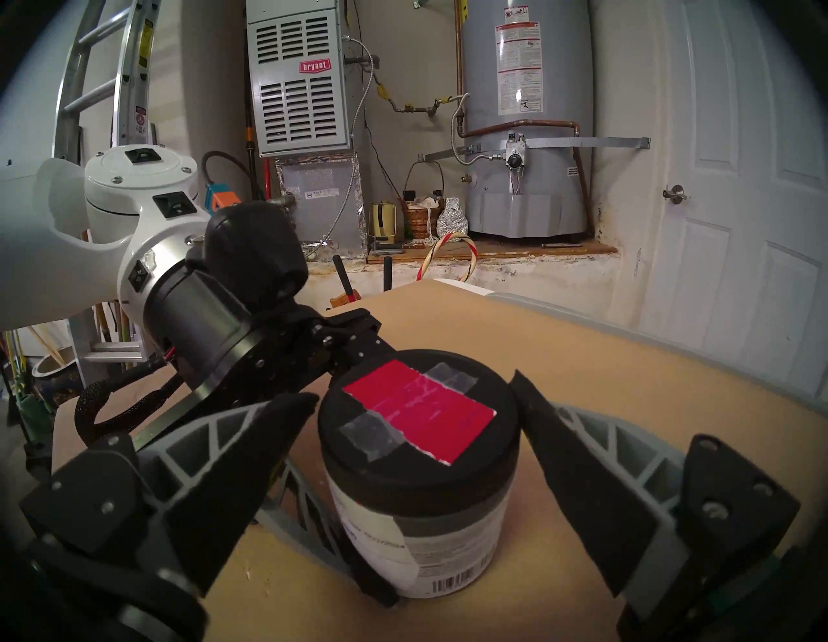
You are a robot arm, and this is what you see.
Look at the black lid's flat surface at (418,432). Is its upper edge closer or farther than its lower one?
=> Farther
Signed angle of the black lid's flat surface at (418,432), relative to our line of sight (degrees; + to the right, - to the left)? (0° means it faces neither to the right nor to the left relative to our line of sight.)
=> 1
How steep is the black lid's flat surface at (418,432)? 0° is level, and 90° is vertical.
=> 7 degrees
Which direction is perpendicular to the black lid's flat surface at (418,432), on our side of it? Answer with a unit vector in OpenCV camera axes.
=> (0.00, -0.83, -0.55)
